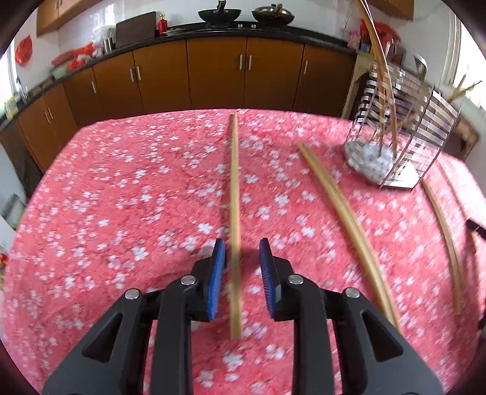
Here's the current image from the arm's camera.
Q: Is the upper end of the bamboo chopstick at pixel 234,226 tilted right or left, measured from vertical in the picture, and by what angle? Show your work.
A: Ends: upper 235,112; lower 236,339
Result: 0°
